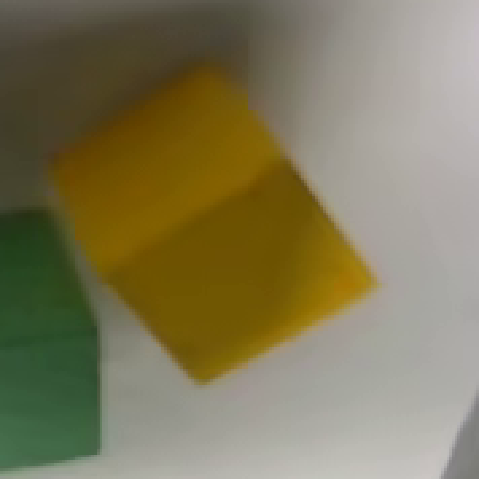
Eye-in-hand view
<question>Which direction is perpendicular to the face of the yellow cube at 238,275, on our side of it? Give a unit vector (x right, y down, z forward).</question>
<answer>(0.36, 0.58, -0.73)</answer>
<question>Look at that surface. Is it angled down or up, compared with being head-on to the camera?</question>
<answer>Down.</answer>
